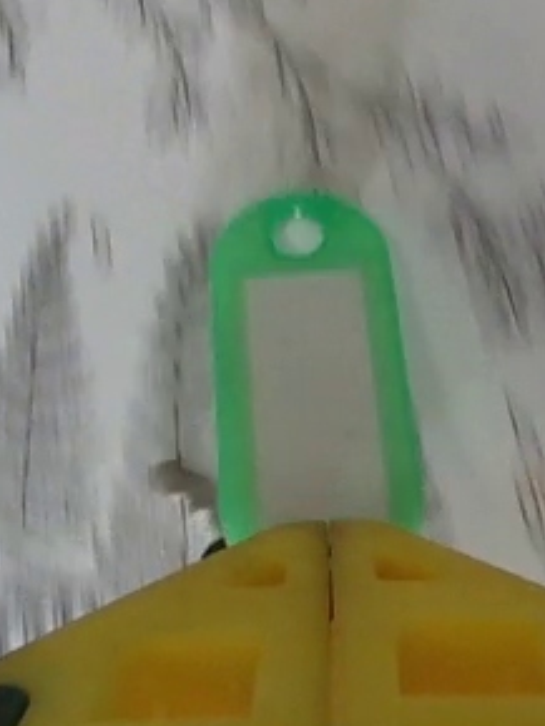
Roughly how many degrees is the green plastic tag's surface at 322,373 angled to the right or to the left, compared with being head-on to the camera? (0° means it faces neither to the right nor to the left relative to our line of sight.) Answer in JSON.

{"direction": "right", "degrees": 6}

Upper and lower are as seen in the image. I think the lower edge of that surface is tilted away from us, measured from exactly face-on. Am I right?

No

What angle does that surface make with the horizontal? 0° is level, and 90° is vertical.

31 degrees

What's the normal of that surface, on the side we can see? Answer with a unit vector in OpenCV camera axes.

x=0.06, y=-0.27, z=-0.96

